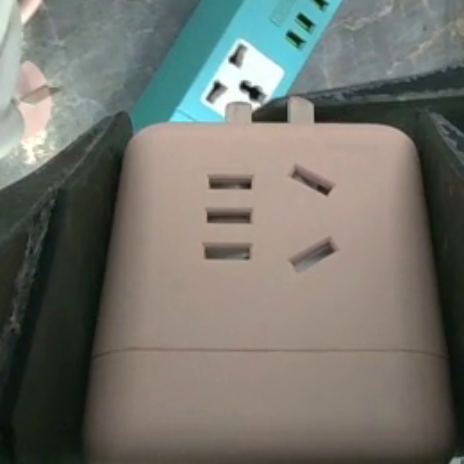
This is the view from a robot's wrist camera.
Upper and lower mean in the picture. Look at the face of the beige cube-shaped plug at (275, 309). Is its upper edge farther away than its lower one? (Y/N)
Y
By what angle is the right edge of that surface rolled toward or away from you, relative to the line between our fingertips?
0°
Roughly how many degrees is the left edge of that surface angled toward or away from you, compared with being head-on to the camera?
away from me by 1°
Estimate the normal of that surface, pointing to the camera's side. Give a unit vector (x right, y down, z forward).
(-0.07, -0.45, -0.89)
